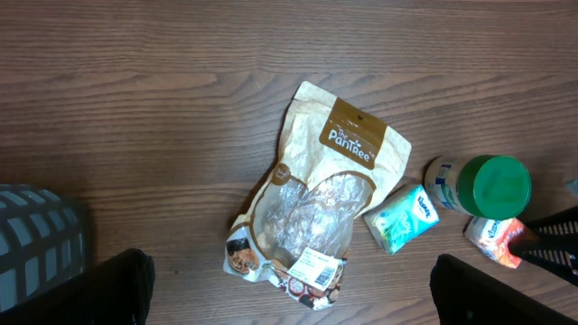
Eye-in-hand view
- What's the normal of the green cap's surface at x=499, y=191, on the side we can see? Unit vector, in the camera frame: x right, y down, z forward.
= [0.11, 0.02, -0.99]
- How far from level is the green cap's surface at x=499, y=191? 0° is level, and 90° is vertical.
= 2 degrees.
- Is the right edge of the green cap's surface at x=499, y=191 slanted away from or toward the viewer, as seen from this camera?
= Away.
